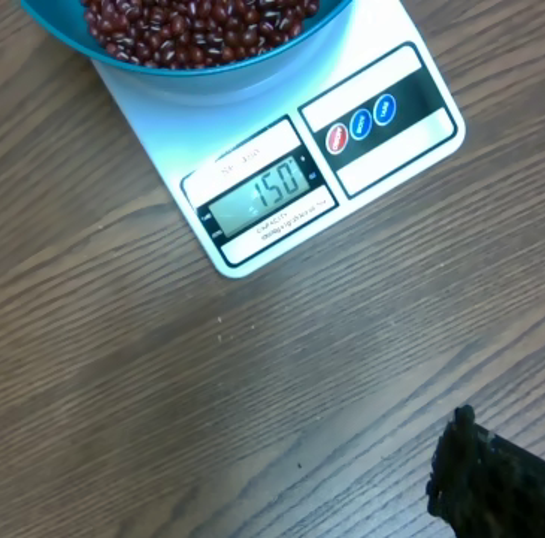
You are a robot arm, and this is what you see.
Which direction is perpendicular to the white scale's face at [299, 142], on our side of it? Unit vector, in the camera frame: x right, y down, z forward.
(0.11, 0.14, -0.98)
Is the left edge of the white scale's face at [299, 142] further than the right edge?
nope
